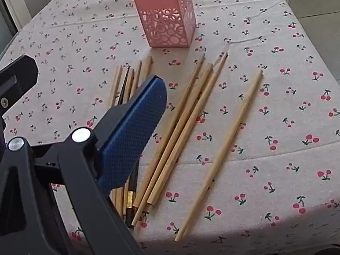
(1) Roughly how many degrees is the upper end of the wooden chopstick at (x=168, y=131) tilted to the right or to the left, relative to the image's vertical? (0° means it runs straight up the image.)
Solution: 25° to the right.
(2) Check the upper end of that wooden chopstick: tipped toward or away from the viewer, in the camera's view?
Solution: Away from the viewer.
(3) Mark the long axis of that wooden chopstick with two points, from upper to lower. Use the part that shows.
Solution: (x=205, y=55) and (x=135, y=208)
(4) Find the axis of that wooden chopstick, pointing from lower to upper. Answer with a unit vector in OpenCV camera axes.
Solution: x=0.40, y=-0.82, z=0.41
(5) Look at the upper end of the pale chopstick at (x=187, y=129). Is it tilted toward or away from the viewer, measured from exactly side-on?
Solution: Away from the viewer.
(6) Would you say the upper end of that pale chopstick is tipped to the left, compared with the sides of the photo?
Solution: No.
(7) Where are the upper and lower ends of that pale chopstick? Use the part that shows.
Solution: (x=227, y=53) and (x=151, y=205)
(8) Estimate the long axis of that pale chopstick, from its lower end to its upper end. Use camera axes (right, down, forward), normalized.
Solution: x=0.45, y=-0.80, z=0.39
